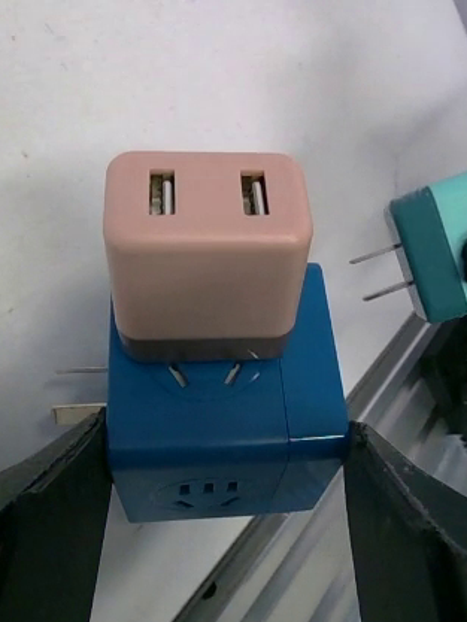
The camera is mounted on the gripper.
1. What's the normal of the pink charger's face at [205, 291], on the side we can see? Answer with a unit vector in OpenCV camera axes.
[0.11, 0.78, -0.62]
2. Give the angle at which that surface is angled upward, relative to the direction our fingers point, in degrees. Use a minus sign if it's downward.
-6
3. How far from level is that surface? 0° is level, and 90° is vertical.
71°
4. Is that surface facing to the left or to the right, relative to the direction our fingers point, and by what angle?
8° to the right
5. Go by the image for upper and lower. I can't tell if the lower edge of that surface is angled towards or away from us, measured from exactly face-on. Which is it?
Away from us
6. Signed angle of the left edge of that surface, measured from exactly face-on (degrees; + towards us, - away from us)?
7
